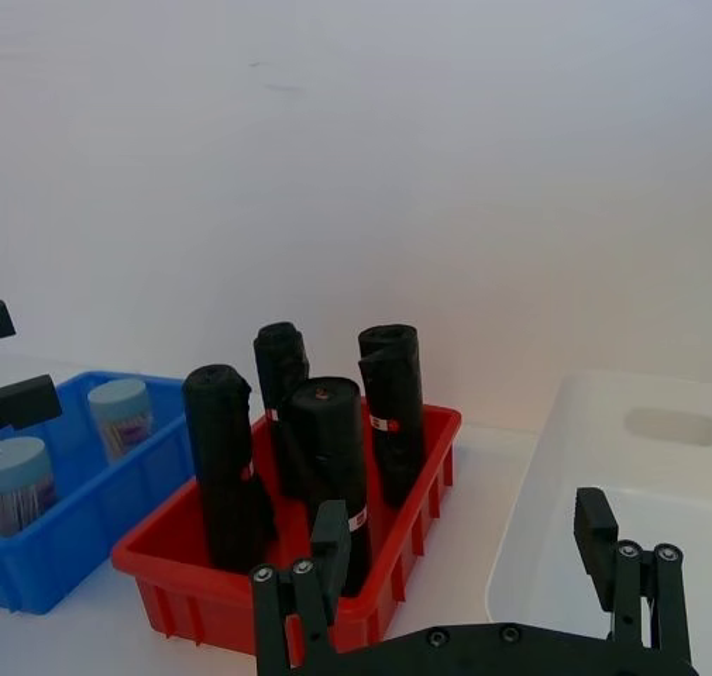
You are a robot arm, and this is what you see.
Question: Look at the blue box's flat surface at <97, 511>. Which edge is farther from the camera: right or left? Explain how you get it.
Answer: Normal (right, down, forward): x=0.92, y=0.17, z=-0.34
Result: right

